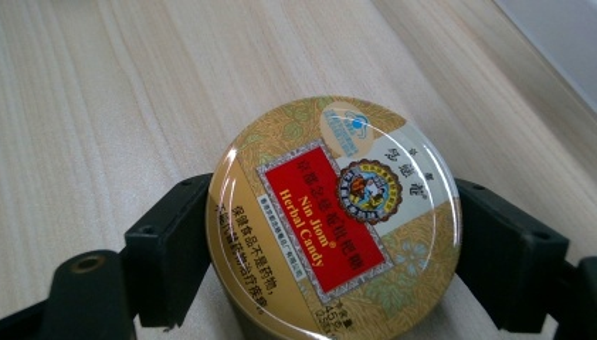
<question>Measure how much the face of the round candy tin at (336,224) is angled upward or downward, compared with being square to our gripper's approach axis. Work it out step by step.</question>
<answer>Normal (right, down, forward): x=-0.02, y=-0.28, z=-0.96
Fingers: x=-0.01, y=-0.31, z=0.95
Result: Up by 34°.</answer>
